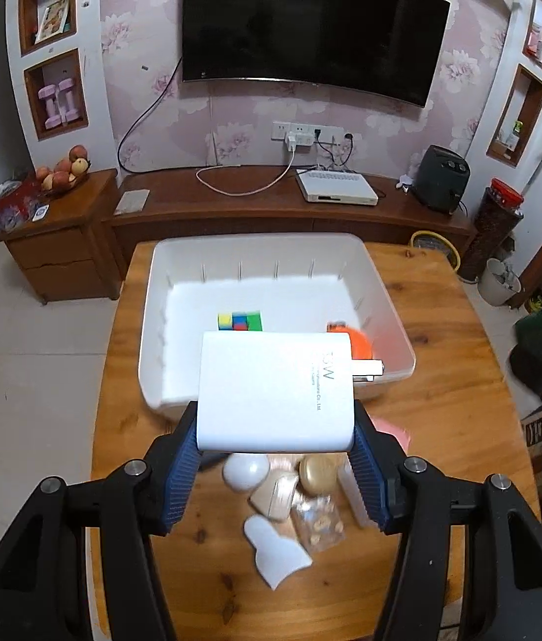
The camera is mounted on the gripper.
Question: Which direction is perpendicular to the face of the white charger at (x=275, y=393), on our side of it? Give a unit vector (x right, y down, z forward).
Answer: (-0.01, -0.37, -0.93)

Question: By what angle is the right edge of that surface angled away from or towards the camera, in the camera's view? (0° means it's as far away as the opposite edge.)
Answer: 0°.

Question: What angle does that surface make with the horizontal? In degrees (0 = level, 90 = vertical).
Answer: 15°.

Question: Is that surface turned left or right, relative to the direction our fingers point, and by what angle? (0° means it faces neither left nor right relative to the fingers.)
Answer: Left by 2°.

